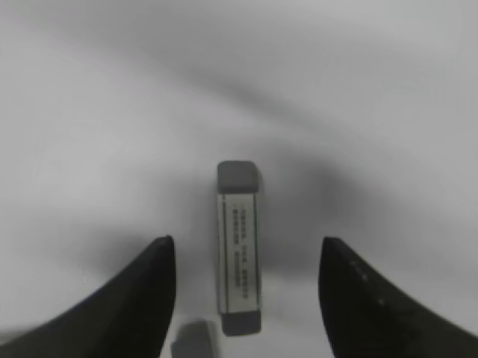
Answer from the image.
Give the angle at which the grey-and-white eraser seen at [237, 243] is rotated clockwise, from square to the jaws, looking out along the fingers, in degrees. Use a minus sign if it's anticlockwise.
-2
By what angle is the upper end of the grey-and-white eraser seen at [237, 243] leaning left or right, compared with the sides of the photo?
1° left.
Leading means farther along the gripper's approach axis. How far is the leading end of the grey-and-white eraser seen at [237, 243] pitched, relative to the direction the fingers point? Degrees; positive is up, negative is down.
69
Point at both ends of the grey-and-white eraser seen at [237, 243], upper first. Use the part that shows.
[236, 161] and [239, 335]
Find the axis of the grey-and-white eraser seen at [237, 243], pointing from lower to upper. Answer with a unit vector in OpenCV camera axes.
[-0.02, -1.00, -0.04]
